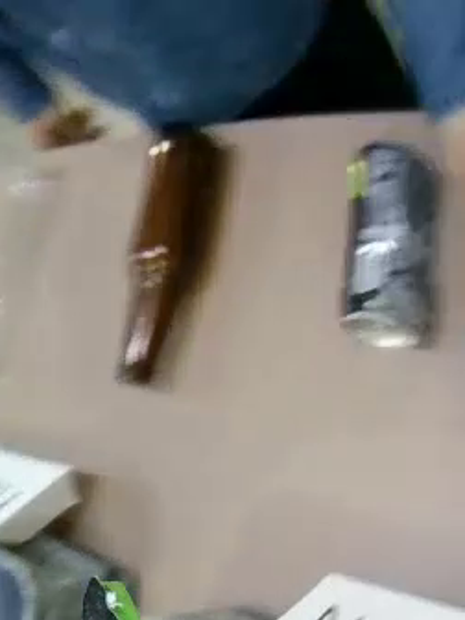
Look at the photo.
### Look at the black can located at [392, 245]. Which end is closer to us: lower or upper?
the lower end

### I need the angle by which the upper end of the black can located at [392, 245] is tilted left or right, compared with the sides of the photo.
right by 1°

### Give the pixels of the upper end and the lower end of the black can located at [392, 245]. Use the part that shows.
[389, 142] and [386, 347]

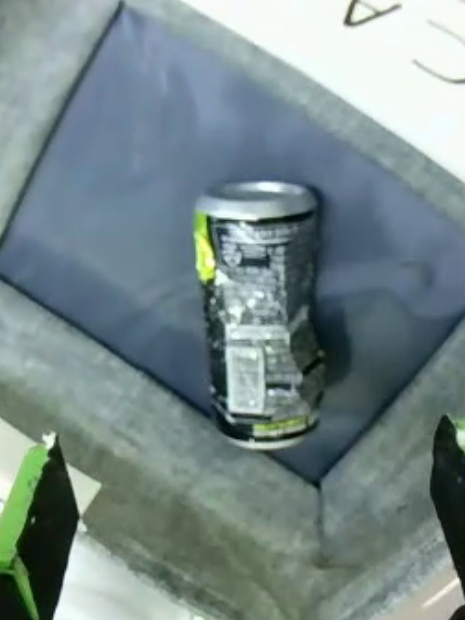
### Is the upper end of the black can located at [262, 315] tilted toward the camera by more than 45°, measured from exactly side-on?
no

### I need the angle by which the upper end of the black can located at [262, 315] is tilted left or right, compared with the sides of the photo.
left by 1°

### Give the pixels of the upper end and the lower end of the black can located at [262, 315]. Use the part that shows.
[260, 182] and [264, 449]

